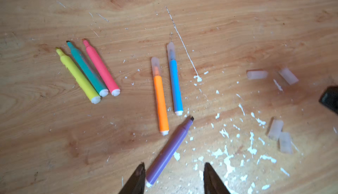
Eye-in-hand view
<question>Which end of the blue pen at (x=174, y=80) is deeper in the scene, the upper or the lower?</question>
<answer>The upper end</answer>
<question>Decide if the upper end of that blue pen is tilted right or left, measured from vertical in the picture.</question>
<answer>Left</answer>
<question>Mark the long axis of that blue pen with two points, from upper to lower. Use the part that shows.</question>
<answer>(x=169, y=42) and (x=179, y=115)</answer>
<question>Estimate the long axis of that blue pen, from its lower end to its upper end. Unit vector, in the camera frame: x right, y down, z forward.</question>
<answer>x=-0.13, y=-0.95, z=0.27</answer>
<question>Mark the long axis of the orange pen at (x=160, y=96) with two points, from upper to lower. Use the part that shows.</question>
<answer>(x=154, y=57) and (x=165, y=135)</answer>
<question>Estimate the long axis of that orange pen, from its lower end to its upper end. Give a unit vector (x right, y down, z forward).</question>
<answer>x=-0.15, y=-0.95, z=0.26</answer>
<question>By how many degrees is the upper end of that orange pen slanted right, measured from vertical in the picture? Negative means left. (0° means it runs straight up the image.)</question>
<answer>-7</answer>
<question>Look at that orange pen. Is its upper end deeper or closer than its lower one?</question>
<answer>Deeper</answer>
